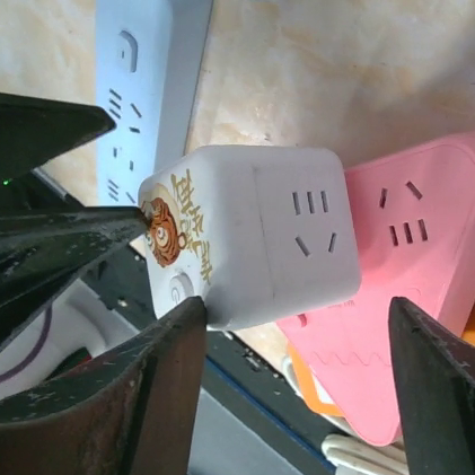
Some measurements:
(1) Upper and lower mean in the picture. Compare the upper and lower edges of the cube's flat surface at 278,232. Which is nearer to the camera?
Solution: The lower edge
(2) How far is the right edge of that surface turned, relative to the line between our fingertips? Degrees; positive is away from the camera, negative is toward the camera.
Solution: 37
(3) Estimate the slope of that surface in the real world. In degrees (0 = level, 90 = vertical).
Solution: 85 degrees
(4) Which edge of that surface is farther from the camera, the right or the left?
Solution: The right edge
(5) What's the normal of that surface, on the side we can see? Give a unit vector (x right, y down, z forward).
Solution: [0.48, -0.15, -0.86]
